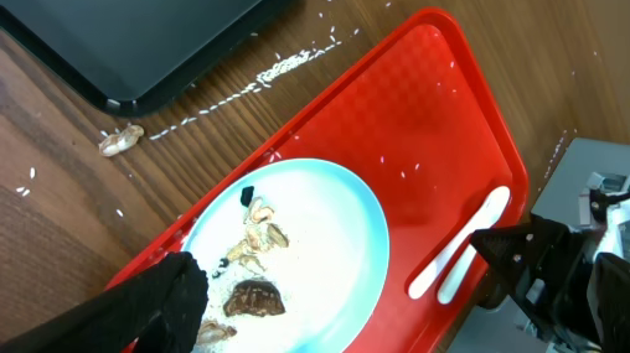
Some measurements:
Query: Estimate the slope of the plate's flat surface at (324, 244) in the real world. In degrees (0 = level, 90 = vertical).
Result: 0°.
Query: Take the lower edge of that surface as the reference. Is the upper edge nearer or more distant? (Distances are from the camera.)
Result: Nearer.
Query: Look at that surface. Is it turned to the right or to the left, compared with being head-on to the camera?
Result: Right.
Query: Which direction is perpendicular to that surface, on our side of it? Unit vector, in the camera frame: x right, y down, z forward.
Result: [0.46, 0.13, -0.88]
